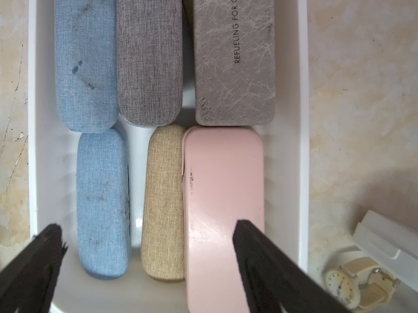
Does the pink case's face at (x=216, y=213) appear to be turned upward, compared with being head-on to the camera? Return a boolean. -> False
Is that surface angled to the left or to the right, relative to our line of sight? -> Right.
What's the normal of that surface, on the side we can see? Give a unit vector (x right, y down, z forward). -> (0.21, 0.12, -0.97)
